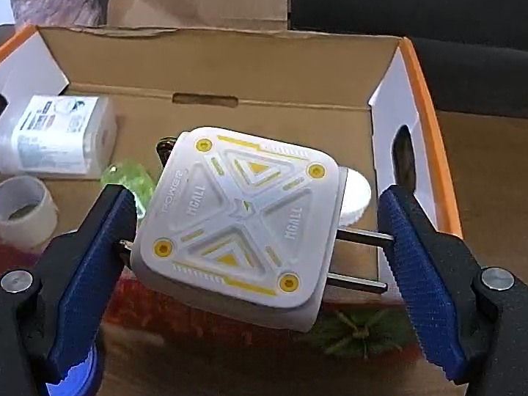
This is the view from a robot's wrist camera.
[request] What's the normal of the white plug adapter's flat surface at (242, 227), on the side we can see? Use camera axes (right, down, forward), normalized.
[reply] [0.01, -0.39, -0.92]
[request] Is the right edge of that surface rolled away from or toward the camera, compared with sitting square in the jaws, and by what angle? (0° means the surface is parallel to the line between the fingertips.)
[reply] 1 deg toward the camera.
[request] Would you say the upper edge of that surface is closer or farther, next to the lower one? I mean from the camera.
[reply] Farther.
